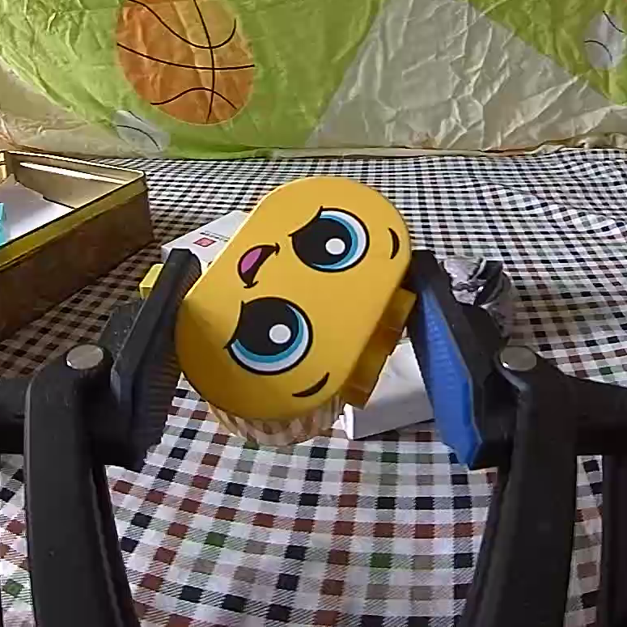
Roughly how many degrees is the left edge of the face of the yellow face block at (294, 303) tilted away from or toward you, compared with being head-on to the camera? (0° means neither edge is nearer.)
2° away from me

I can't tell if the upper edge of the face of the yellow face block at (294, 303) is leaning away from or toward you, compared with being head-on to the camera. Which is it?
away from me

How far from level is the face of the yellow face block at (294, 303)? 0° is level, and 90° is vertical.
32°

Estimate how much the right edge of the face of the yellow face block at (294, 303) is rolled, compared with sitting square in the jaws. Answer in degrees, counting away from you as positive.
-2

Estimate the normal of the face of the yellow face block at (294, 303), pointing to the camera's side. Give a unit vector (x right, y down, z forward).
(0.00, -0.40, -0.92)

